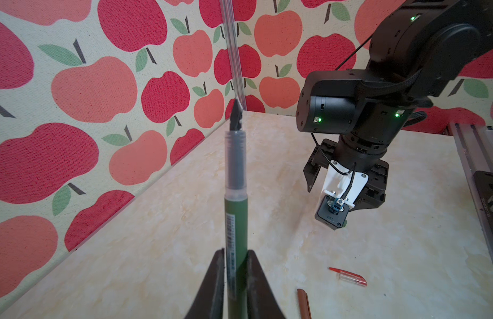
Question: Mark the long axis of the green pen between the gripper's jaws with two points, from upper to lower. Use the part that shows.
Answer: (x=236, y=99) and (x=234, y=318)

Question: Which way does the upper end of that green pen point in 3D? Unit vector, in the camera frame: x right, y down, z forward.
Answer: (0.01, -1.00, -0.08)

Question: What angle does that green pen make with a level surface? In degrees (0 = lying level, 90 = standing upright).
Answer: 55 degrees.

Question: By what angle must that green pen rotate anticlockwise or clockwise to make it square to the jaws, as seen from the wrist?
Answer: Turn it anticlockwise by 1 degree.

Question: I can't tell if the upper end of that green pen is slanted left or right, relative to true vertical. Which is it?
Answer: Right.

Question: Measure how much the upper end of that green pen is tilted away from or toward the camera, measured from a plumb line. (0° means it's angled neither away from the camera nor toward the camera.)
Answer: Away by 32 degrees.

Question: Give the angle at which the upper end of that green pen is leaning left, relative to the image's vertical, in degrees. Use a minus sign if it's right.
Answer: -1

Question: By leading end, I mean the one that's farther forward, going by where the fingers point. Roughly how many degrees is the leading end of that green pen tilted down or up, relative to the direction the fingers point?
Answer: Up by 67 degrees.

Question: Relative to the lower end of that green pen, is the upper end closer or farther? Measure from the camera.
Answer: Closer.

